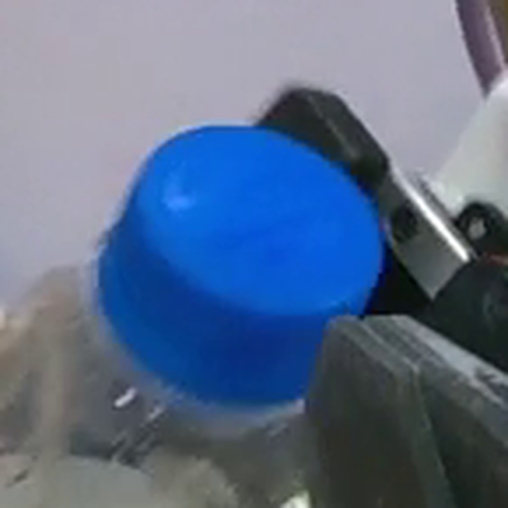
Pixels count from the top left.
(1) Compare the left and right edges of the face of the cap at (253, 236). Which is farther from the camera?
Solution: right
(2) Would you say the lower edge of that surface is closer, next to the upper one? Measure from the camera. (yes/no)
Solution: yes
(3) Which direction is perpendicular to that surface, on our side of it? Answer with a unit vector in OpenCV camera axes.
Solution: x=0.25, y=-0.59, z=-0.77
